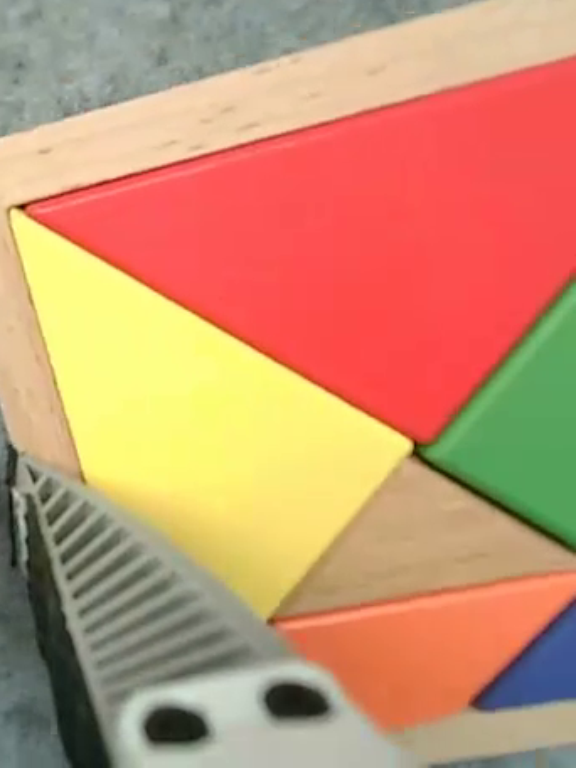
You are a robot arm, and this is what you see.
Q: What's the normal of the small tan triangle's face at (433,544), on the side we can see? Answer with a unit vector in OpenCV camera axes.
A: [0.23, 0.35, -0.91]
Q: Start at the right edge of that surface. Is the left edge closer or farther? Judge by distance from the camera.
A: closer
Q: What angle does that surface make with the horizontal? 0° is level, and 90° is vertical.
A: 2°
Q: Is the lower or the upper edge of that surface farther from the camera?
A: lower
